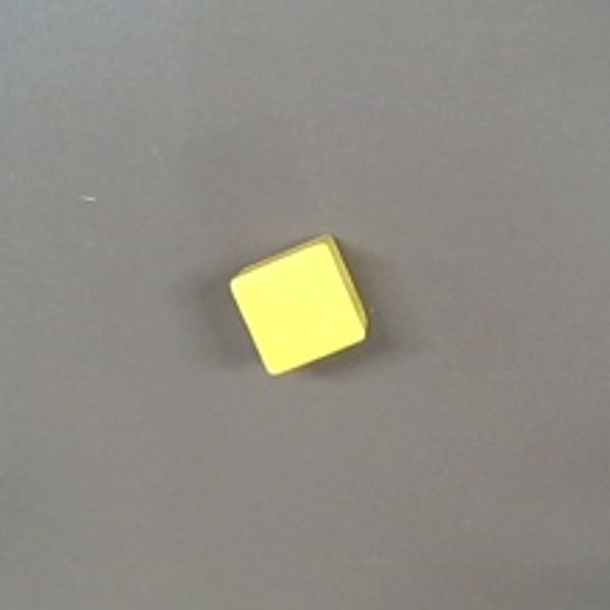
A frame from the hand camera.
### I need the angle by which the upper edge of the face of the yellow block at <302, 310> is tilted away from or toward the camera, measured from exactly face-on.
toward the camera by 9°

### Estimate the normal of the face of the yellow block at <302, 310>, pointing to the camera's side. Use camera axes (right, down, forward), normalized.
[-0.04, 0.16, -0.99]

